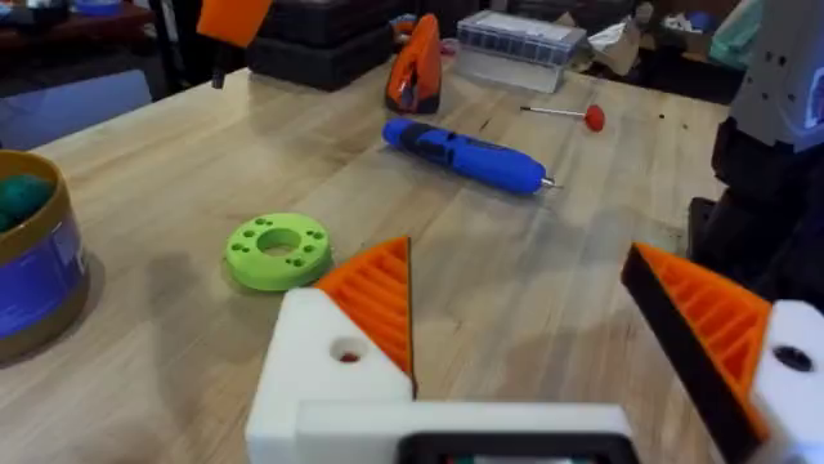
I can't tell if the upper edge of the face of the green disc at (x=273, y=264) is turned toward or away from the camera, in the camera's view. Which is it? Away from the camera.
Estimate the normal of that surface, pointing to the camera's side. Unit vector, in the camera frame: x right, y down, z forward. [0.07, -0.78, -0.62]
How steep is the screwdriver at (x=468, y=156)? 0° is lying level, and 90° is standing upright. 1 deg.
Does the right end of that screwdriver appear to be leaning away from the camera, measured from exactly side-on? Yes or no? No.
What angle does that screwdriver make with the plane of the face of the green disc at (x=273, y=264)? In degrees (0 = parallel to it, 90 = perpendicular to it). 1 deg.
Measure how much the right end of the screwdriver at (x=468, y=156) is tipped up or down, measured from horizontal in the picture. 20 deg down.
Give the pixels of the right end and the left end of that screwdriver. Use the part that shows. (x=555, y=187) and (x=384, y=126)
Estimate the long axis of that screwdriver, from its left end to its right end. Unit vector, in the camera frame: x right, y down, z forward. [0.83, 0.38, -0.41]
